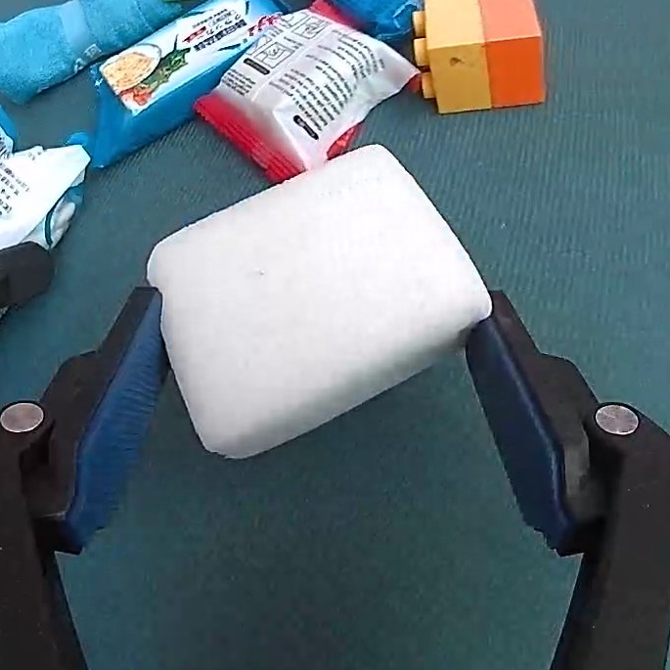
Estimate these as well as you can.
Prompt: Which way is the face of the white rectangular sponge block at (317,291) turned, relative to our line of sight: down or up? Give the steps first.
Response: Normal (right, down, forward): (-0.11, -0.32, -0.94)
Result: up

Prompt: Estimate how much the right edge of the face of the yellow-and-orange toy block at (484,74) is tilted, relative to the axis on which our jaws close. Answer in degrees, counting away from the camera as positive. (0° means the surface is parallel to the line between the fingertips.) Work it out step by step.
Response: Normal (right, down, forward): (-0.09, 0.91, -0.41)
Line between the fingertips: (1.00, 0.00, 0.03)
Result: -6

